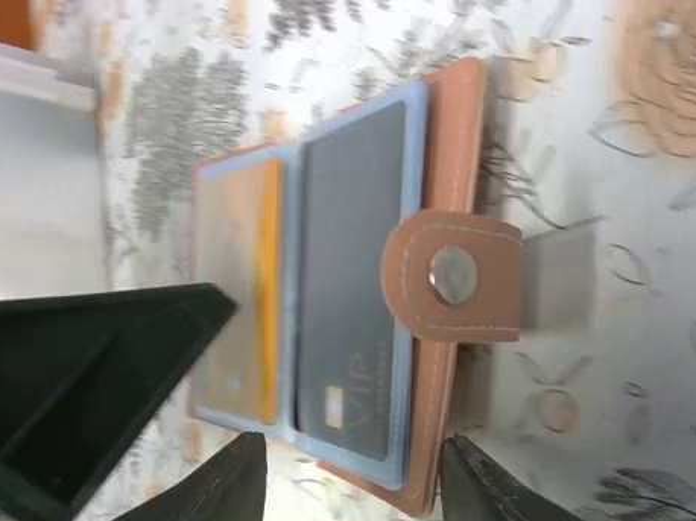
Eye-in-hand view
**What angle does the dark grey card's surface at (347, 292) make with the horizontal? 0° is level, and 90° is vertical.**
2°.

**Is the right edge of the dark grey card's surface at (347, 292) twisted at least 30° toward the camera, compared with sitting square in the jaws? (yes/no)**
Yes.

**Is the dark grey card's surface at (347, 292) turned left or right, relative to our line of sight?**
Left.

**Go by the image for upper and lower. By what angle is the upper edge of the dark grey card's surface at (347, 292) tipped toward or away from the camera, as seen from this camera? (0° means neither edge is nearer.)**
6° away.

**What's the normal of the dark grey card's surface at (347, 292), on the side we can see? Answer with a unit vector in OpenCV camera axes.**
x=-0.81, y=-0.09, z=-0.58

